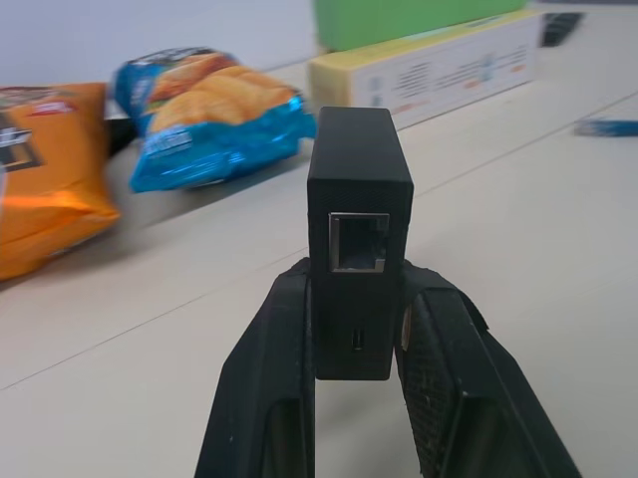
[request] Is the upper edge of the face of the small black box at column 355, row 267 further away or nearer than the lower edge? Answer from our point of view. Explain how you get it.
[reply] Normal (right, down, forward): [-0.04, 0.41, -0.91]
Result: nearer
